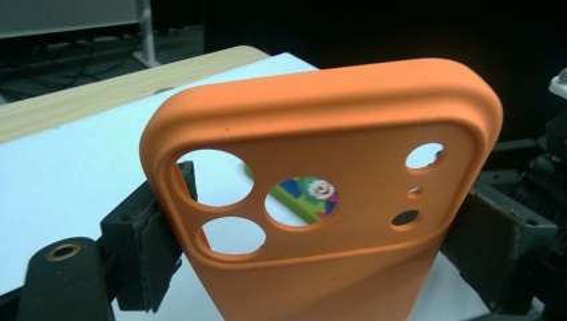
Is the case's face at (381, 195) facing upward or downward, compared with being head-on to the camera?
down
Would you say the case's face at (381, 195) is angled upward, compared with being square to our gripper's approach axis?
no
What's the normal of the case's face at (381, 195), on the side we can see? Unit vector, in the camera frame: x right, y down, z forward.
x=0.05, y=0.61, z=-0.79
